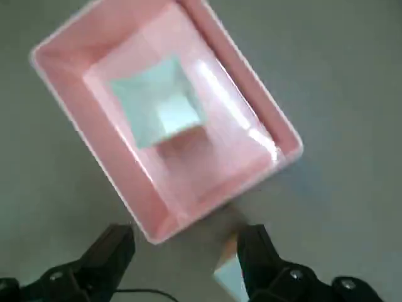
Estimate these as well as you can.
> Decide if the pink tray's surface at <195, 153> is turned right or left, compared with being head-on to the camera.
left
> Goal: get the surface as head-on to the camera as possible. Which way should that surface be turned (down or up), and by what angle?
turn it 2° up
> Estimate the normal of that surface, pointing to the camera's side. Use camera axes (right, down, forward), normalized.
[-0.12, 0.03, -0.99]
